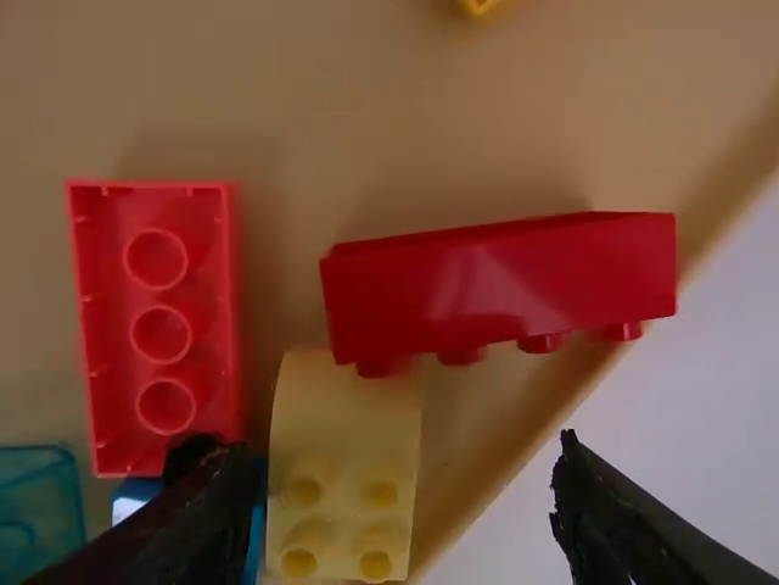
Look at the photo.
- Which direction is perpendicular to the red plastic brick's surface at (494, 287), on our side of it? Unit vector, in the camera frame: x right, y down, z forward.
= x=0.02, y=0.16, z=-0.99
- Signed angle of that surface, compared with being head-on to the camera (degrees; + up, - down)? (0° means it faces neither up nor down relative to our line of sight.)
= -9
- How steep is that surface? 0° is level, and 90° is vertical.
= 2°
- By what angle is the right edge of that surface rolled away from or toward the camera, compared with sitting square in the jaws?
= 2° away
